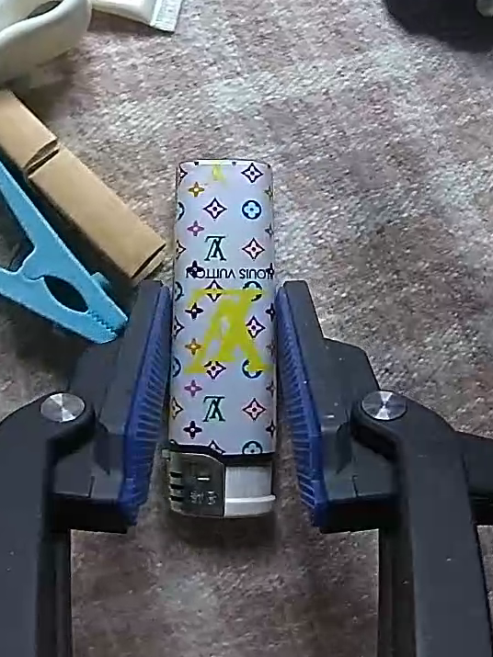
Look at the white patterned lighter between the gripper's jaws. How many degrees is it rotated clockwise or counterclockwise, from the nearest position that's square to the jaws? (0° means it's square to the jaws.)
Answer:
1 deg clockwise.
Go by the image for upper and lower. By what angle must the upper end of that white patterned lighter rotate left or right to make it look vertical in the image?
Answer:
Turn it 1 deg left.
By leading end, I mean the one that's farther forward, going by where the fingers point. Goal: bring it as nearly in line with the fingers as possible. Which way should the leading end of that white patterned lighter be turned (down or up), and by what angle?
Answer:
Turn it 50 deg down.
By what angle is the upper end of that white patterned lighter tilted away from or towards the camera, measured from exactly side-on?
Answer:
6 deg away from the camera.
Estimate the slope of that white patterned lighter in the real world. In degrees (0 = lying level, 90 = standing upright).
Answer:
3 deg.
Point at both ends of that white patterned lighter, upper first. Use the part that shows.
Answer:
(225, 159) and (221, 517)
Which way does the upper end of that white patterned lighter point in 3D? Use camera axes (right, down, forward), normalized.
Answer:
(0.00, -0.99, 0.12)
